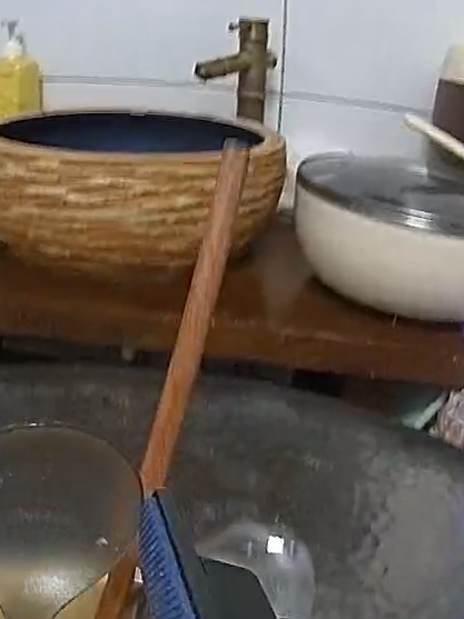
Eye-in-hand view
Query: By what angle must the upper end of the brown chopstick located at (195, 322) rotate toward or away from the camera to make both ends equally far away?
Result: turn it 4° toward the camera
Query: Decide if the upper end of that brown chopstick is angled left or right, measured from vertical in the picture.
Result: right
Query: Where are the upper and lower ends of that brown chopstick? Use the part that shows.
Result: (238, 148) and (145, 494)
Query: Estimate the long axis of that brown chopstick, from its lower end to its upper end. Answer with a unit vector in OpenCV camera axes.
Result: [0.26, -0.96, 0.10]
